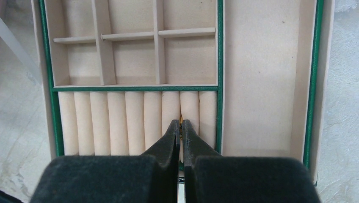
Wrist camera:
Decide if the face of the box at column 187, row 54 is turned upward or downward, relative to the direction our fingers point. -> up
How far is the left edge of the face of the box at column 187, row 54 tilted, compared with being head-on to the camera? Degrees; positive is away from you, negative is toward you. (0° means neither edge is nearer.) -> 7
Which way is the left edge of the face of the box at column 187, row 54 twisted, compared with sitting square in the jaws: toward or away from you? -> away
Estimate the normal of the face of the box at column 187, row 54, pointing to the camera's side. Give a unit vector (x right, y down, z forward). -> x=-0.17, y=0.12, z=-0.98
